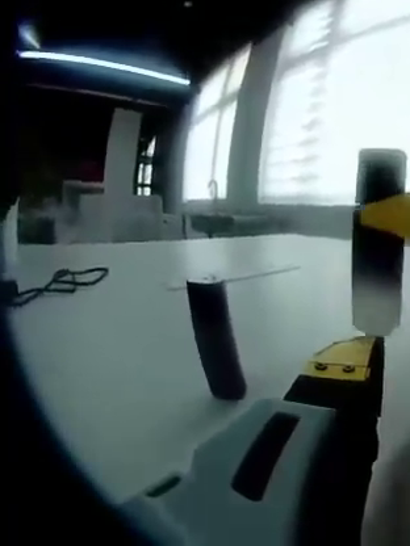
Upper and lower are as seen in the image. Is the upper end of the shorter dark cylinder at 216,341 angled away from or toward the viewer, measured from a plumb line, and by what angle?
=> Toward by 1°.
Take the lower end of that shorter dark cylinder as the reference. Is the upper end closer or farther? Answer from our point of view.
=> Closer.
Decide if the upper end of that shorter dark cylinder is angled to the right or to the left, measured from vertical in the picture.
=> Left.
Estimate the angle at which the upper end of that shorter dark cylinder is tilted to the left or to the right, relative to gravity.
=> Right by 1°.
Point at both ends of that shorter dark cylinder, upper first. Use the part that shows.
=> 206,280 and 233,400
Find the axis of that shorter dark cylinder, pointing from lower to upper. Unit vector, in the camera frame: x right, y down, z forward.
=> x=-0.07, y=-0.98, z=-0.19
